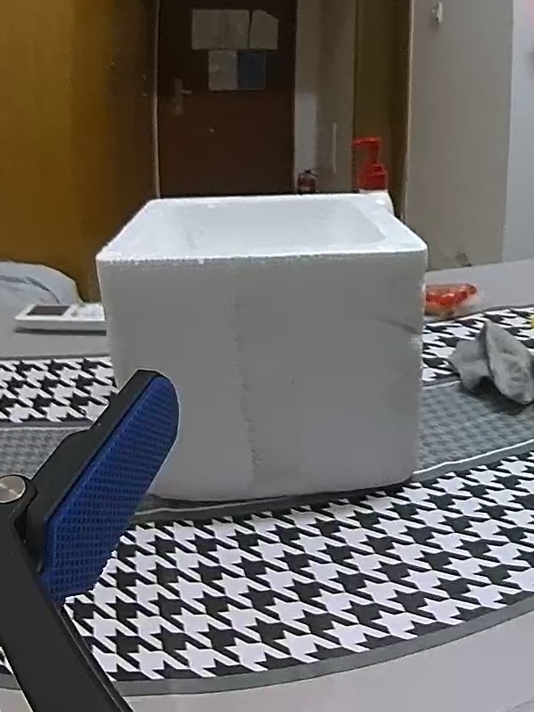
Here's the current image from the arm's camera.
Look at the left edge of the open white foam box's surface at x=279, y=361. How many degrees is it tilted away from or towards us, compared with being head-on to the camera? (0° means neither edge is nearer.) Towards by 4°
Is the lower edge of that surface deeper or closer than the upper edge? Deeper
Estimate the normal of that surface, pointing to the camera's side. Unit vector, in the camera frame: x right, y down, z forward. x=0.04, y=0.45, z=-0.89
